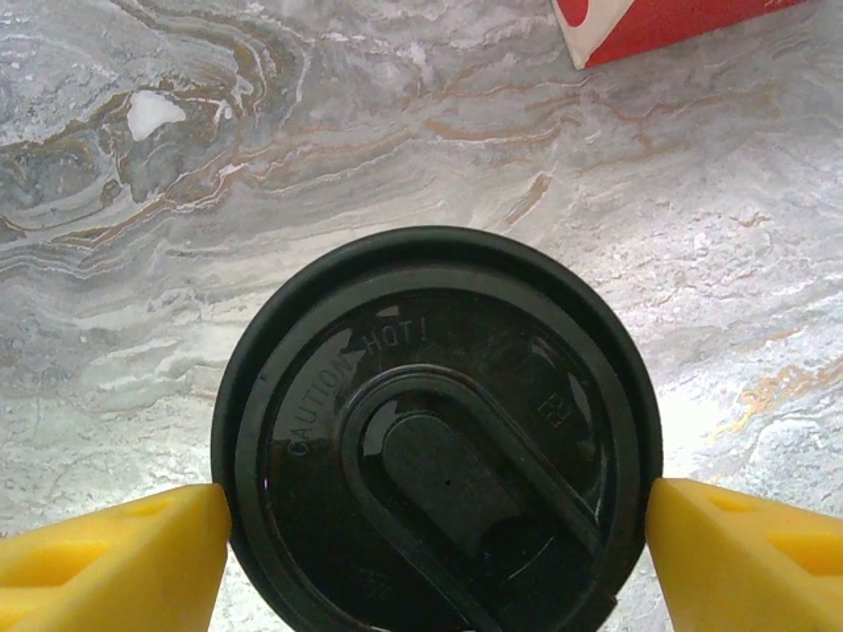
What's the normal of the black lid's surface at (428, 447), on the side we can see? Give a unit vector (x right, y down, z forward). (-0.04, -0.04, -1.00)
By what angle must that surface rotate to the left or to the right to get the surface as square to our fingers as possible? turn it right by 1°
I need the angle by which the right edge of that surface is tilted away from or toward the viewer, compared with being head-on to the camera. toward by 2°
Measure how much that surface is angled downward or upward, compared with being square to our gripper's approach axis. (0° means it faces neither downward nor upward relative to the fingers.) up by 28°
